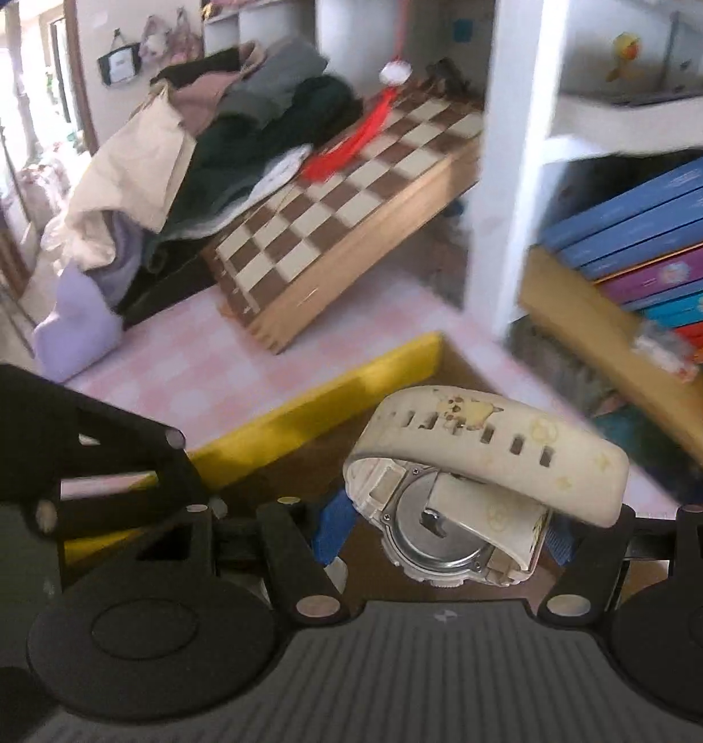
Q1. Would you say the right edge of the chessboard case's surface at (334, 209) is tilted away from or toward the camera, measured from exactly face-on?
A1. Toward the camera

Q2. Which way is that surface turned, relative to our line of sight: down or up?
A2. Up

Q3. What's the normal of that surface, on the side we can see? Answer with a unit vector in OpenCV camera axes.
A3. [-0.45, -0.40, -0.80]

